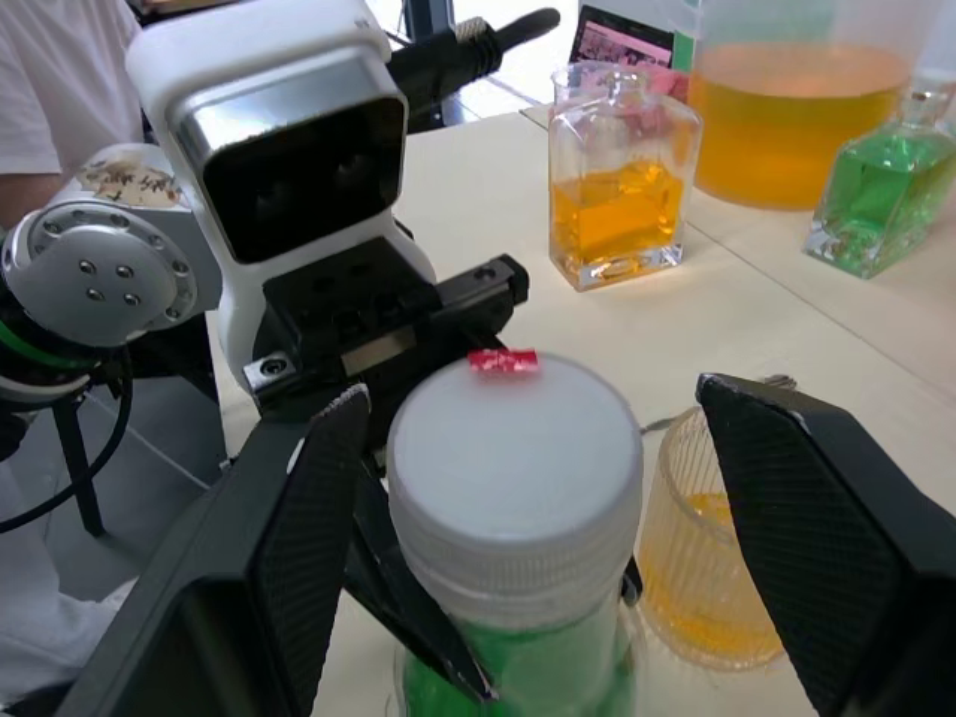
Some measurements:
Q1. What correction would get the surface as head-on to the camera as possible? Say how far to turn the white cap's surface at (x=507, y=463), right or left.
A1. 0°

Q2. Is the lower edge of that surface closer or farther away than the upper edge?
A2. closer

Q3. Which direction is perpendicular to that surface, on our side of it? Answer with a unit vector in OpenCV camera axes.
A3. (-0.04, -0.72, -0.69)

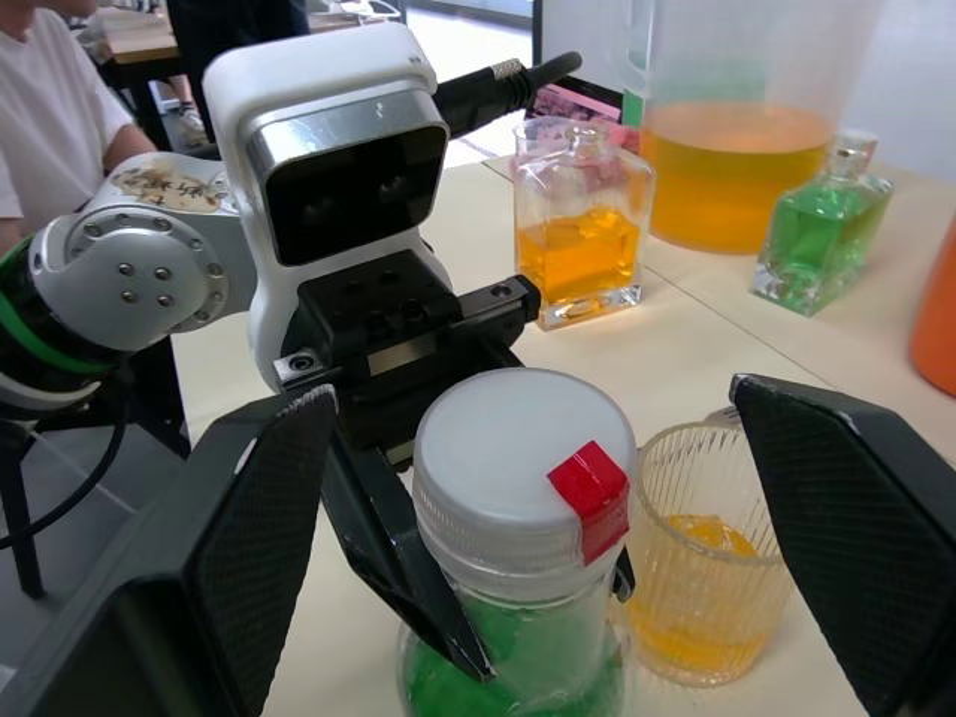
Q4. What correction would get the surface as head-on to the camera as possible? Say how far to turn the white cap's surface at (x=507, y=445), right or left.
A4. turn it 2° right

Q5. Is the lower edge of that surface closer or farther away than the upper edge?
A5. closer

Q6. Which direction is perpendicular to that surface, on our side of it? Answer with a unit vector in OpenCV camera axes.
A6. (-0.06, -0.78, -0.62)

